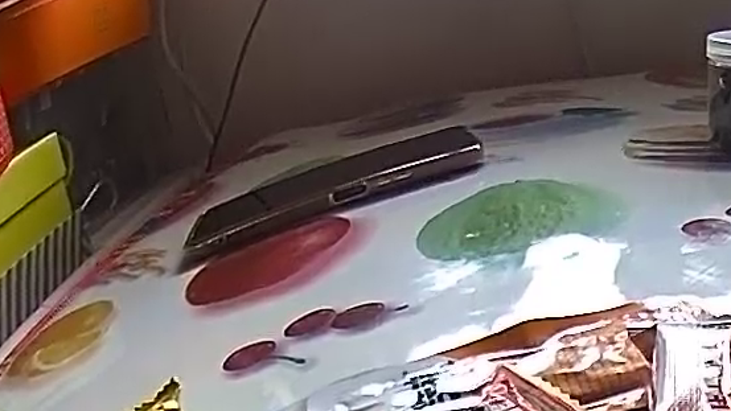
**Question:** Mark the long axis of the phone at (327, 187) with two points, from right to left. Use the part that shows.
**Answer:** (480, 140) and (179, 248)

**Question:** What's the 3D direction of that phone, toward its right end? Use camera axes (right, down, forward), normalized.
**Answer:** x=0.96, y=-0.28, z=0.02

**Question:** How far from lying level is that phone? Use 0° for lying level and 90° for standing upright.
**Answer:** 0°

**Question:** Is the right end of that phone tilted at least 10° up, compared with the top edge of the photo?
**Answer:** yep

